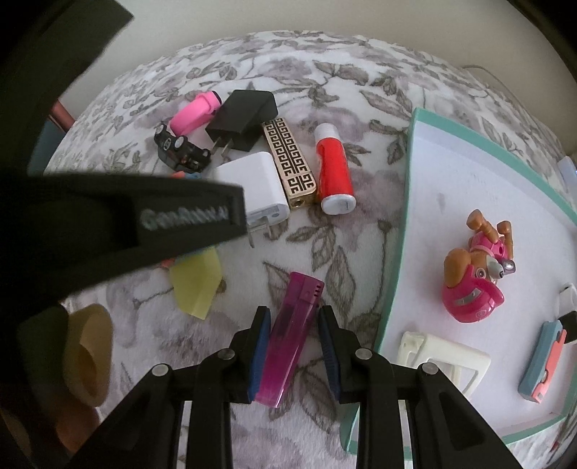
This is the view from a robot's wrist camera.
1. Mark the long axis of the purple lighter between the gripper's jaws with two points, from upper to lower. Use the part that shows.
(308, 275) and (265, 405)
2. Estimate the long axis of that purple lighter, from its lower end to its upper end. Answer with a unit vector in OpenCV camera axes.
[0.30, -0.92, 0.26]
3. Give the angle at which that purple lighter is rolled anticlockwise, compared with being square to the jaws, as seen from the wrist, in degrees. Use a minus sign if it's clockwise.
-19
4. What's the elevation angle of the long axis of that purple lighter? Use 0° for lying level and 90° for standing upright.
2 degrees
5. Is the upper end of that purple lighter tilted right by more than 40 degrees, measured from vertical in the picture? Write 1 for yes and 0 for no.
0
